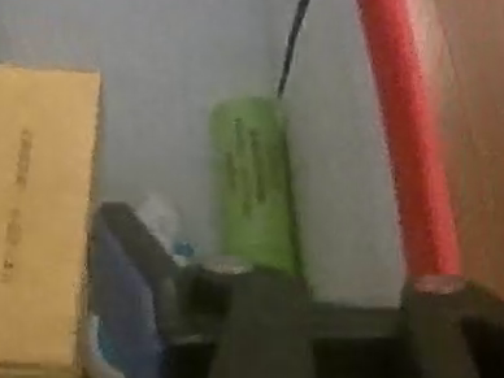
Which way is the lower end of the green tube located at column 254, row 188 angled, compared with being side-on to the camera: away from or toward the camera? Toward the camera
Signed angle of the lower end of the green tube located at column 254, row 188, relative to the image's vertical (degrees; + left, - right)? -7
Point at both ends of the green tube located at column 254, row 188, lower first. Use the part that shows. column 265, row 280 and column 241, row 97
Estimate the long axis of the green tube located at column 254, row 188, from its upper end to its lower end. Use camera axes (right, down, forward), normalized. [0.12, 0.88, -0.45]
